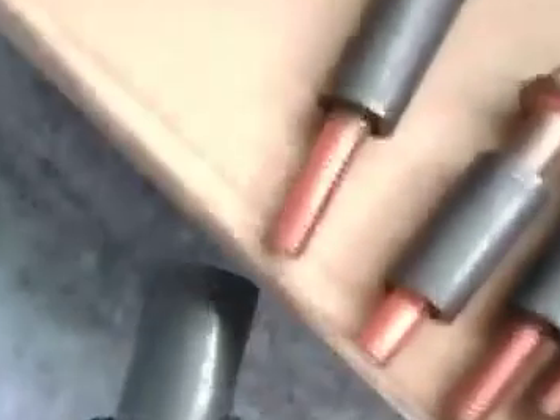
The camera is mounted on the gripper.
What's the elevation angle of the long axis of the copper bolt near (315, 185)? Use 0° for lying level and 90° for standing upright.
2 deg.
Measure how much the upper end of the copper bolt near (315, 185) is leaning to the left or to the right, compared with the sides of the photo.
28 deg to the right.
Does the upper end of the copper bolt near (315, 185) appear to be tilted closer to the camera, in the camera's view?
No.
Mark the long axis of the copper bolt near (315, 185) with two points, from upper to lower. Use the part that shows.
(354, 112) and (279, 254)
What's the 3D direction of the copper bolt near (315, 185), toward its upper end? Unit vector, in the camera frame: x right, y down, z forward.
x=0.46, y=-0.87, z=0.16
